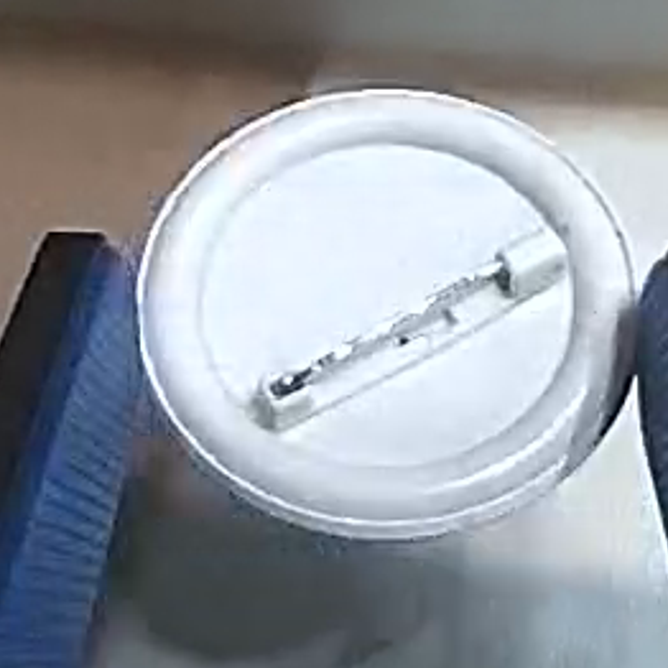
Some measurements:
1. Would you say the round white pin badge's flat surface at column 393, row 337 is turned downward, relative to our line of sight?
nope
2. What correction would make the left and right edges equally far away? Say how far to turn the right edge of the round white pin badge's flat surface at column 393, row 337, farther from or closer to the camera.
turn it closer to the camera by 3 deg
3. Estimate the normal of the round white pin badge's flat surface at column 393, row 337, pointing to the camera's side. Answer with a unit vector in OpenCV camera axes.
[0.01, -0.46, -0.89]
